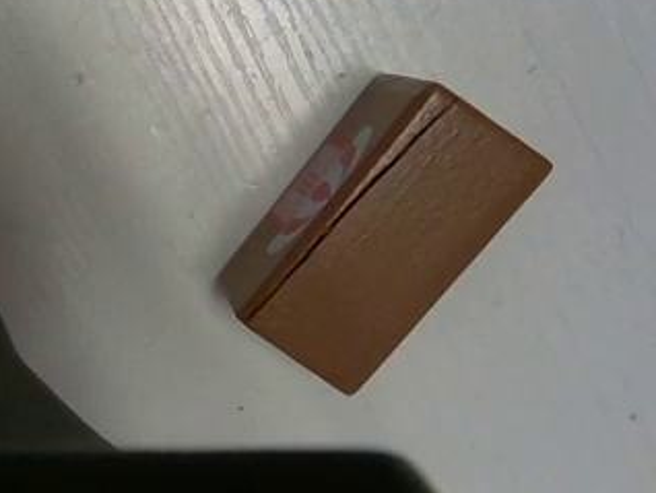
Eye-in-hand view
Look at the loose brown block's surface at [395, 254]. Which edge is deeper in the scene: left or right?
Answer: Right
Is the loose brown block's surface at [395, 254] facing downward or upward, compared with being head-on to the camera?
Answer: Down
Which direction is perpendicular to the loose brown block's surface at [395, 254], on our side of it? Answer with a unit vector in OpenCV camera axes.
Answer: x=0.26, y=0.27, z=-0.93
